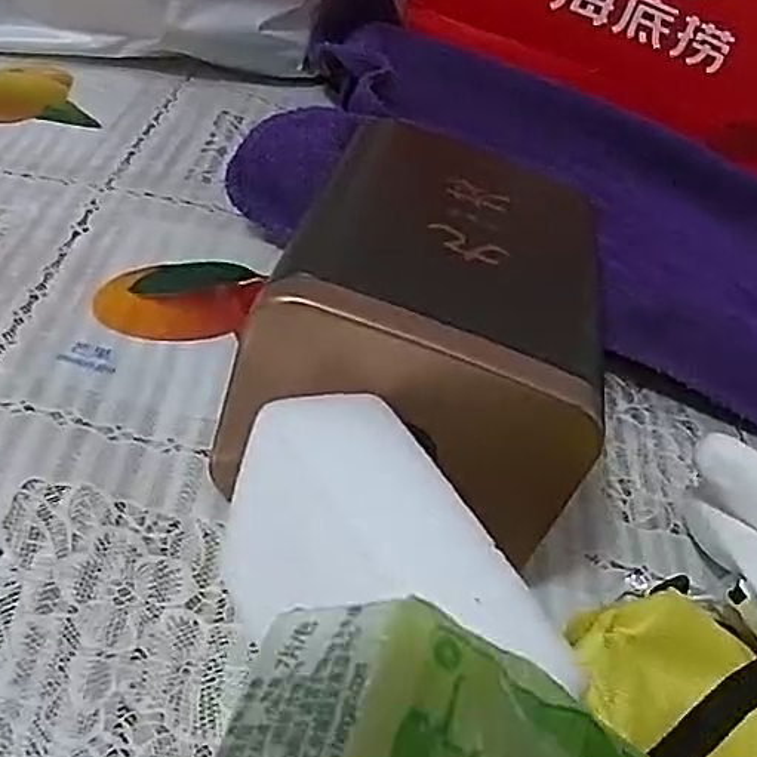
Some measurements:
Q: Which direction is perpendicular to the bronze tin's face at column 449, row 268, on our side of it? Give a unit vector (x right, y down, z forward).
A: x=0.29, y=-0.75, z=-0.60
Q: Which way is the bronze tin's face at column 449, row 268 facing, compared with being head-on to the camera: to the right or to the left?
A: to the right
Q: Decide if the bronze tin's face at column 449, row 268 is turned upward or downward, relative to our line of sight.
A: upward
